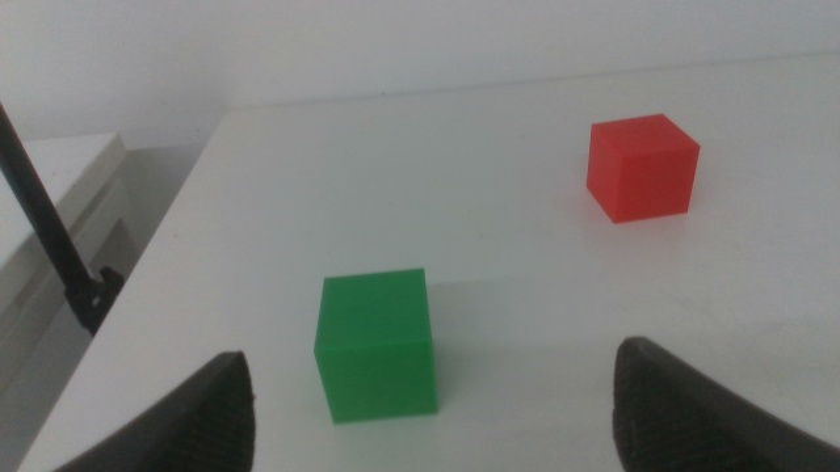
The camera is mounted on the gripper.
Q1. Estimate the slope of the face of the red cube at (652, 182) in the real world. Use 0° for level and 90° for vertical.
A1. 89 degrees

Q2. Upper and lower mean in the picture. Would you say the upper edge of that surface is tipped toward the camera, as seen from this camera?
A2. Yes

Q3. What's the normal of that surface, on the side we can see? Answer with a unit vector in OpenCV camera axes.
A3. x=0.05, y=0.58, z=-0.81

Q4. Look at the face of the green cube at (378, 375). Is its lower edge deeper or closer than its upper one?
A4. Deeper

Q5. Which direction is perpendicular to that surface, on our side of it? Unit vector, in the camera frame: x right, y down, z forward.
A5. x=0.05, y=0.59, z=-0.81

